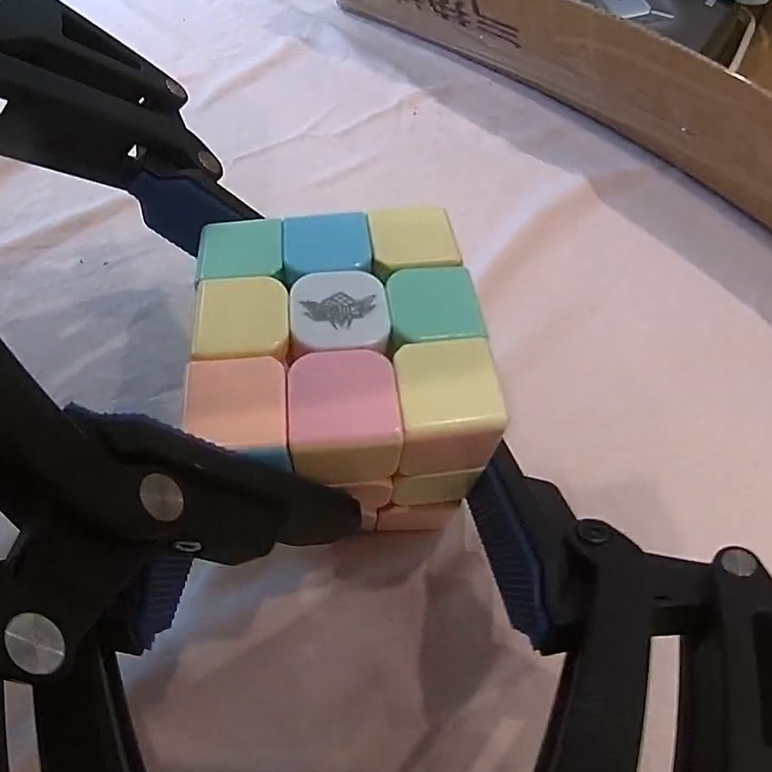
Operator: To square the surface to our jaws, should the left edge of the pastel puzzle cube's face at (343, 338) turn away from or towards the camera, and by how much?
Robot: Turn it 2 degrees towards the camera
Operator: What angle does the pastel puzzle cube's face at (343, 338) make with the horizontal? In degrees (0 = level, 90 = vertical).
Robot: 2 degrees
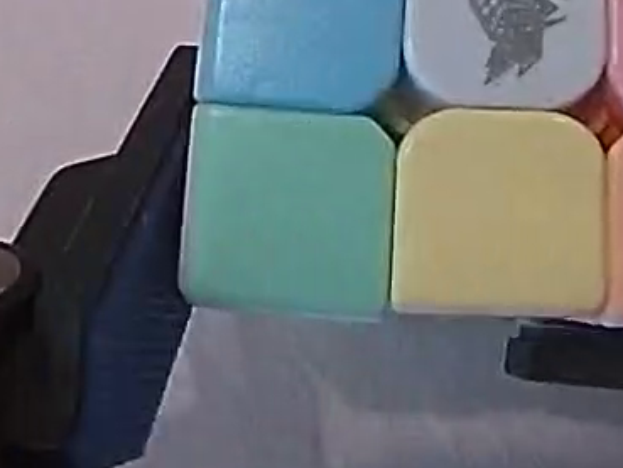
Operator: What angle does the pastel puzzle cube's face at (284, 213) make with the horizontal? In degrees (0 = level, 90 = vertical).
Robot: 3 degrees
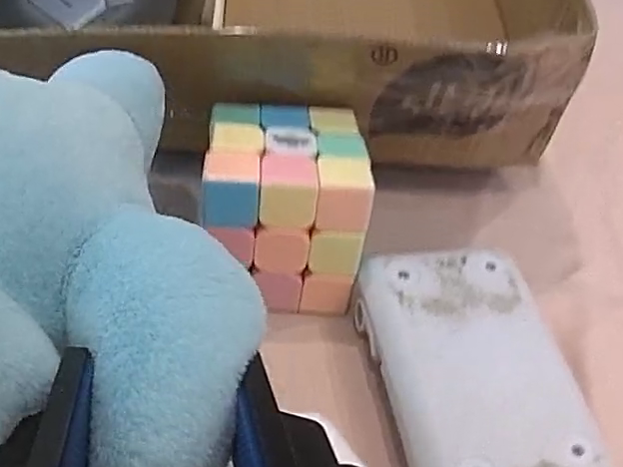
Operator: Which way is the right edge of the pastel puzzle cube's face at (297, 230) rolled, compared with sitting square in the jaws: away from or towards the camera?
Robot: Towards
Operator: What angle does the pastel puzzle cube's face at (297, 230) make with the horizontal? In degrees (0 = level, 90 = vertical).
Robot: 85 degrees
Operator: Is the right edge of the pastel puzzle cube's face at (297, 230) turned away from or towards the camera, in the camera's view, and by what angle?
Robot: 3 degrees away
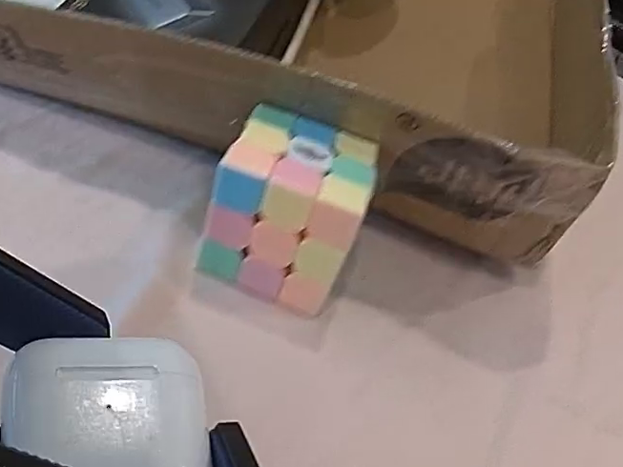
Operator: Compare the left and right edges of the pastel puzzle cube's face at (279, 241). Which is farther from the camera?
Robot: Left
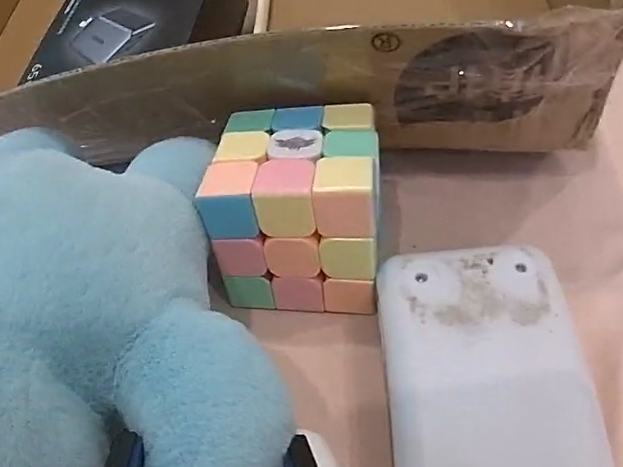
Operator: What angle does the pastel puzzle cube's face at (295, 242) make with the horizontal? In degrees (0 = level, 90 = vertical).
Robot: 86 degrees
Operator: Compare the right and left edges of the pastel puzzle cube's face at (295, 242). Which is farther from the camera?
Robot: Left
